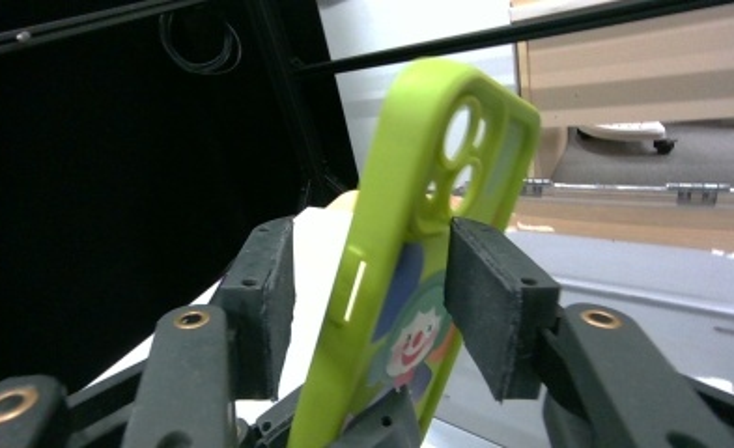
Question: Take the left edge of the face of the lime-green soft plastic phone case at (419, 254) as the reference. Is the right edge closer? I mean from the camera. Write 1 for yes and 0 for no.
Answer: 0

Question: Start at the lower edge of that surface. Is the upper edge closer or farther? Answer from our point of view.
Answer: closer

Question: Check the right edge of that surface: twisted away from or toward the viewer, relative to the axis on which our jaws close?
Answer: away from the viewer

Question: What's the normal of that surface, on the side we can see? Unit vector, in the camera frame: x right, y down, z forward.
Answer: (0.75, 0.37, -0.55)

